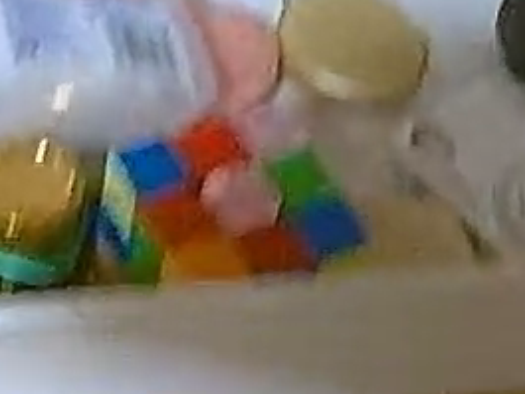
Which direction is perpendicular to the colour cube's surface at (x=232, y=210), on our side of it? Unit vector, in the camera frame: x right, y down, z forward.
x=0.16, y=-0.57, z=-0.80
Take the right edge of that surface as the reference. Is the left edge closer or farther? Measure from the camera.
closer
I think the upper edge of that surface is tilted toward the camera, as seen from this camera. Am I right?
no
